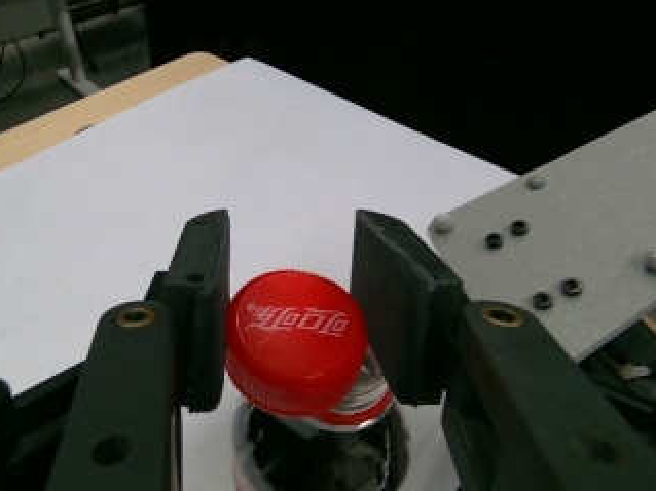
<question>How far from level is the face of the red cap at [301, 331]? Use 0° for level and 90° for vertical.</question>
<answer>2 degrees</answer>
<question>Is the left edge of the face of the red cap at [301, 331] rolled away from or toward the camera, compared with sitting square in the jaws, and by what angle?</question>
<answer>toward the camera by 2 degrees</answer>
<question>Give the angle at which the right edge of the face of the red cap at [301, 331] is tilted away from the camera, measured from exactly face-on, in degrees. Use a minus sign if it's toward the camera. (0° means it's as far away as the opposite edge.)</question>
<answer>7</answer>
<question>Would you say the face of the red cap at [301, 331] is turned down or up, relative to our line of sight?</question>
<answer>up</answer>
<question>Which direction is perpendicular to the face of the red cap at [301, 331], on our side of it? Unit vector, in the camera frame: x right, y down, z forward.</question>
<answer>(0.15, -0.69, -0.71)</answer>
